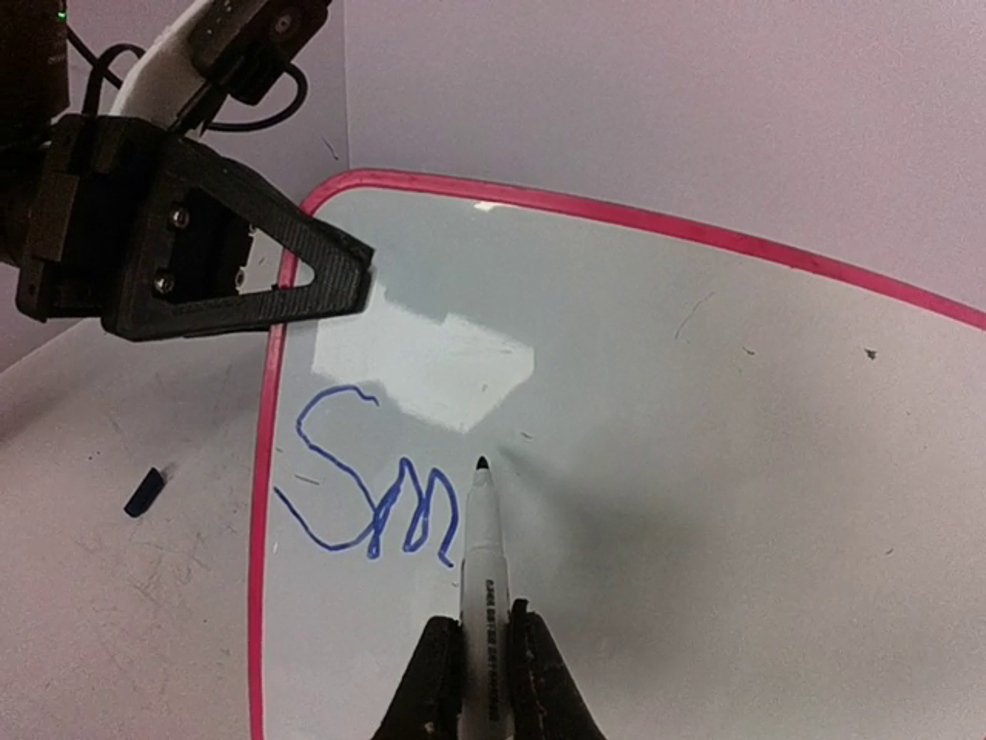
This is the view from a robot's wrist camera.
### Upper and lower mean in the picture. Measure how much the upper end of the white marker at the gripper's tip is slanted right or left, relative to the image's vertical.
left by 1 degree

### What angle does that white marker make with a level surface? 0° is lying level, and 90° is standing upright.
20 degrees

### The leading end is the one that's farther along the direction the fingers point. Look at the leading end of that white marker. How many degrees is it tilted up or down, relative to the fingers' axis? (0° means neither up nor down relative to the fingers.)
down by 6 degrees

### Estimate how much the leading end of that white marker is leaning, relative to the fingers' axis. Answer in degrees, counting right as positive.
0

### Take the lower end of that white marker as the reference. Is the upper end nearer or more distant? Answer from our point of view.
more distant

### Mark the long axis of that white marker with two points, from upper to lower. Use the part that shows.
(x=481, y=458) and (x=486, y=739)

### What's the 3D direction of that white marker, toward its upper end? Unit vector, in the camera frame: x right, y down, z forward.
[-0.03, -0.35, 0.94]

